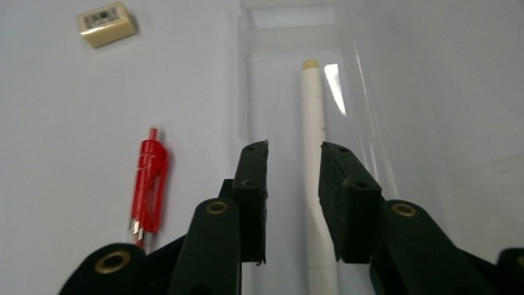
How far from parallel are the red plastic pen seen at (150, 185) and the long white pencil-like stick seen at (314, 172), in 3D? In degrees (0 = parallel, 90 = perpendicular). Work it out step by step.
Ends: upper (158, 128); lower (142, 247)
Axis, lower to upper (right, down, forward): [0.00, -0.94, 0.34]
Other ends: upper (309, 59); lower (319, 294)
Other axis, lower to upper: [0.03, -0.93, 0.35]
Result: 2 deg
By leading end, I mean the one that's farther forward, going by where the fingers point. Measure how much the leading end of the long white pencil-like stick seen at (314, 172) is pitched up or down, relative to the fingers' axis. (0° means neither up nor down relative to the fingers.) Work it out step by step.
Ends: upper (309, 59); lower (319, 294)
Axis, lower to upper (right, down, forward): [0.03, -0.93, 0.35]
Fingers: [0.01, -0.32, 0.95]
Result: up by 50 deg
